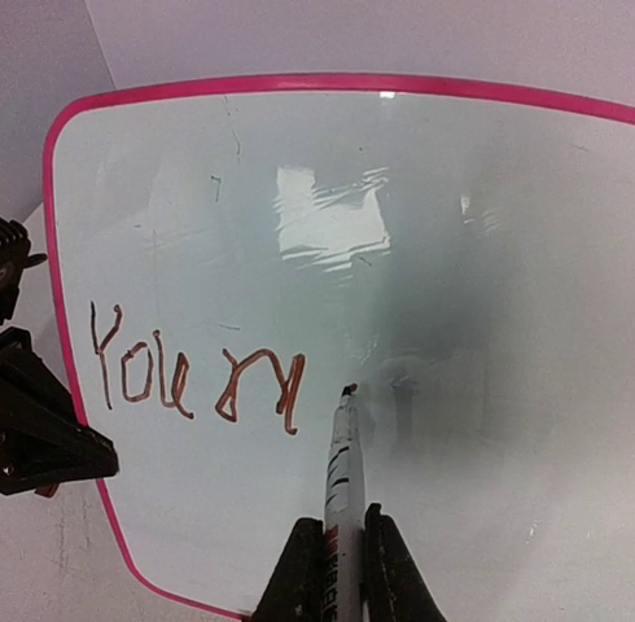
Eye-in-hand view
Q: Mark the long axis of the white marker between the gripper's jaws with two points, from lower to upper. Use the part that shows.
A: [344, 621] and [344, 385]
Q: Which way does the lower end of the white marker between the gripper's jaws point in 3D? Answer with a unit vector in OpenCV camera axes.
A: (-0.06, 0.17, -0.98)
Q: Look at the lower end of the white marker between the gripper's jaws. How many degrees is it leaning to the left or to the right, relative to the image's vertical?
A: 0 degrees
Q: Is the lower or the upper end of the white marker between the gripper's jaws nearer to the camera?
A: lower
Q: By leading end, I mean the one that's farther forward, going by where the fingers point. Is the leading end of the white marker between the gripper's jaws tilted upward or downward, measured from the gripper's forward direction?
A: down
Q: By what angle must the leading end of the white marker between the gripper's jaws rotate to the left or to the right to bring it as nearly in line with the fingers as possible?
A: 0 degrees
